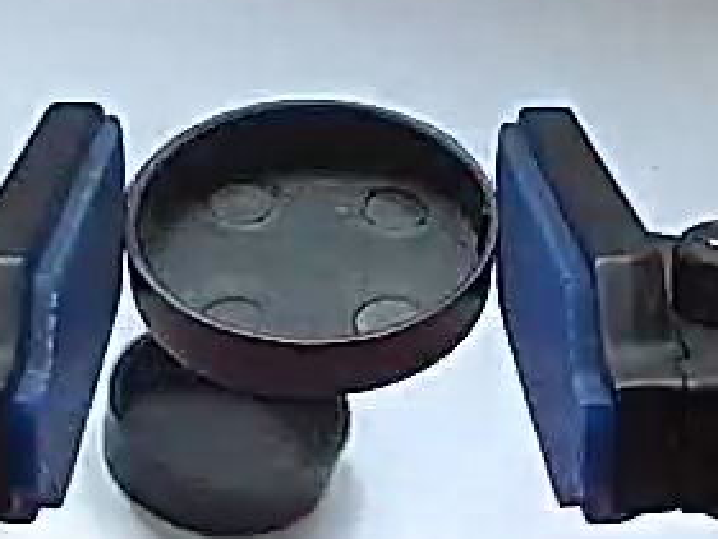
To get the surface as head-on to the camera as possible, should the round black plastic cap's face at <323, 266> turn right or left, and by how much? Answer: turn it 1° right
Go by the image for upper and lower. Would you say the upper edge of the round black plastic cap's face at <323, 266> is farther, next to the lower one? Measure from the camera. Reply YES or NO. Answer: YES
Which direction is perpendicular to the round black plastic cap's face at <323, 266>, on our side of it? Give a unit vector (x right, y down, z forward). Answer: (0.00, -0.70, -0.71)
